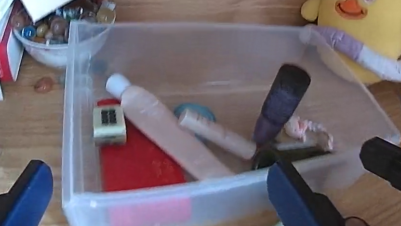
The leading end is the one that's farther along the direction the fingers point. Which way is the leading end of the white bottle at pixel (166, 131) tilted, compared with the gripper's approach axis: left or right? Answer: Left.
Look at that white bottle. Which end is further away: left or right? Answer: Left.
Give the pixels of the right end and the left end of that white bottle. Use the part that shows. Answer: (224, 184) and (110, 76)
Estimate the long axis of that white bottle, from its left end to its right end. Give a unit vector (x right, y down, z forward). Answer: [0.69, 0.56, -0.45]
